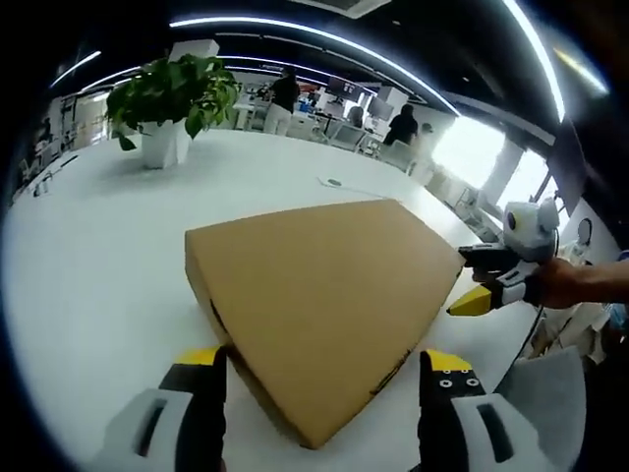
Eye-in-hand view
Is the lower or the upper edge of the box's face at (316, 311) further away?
the upper edge
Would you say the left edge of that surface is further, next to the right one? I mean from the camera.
no
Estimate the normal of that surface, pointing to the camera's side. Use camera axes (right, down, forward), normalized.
x=0.31, y=-0.76, z=-0.57
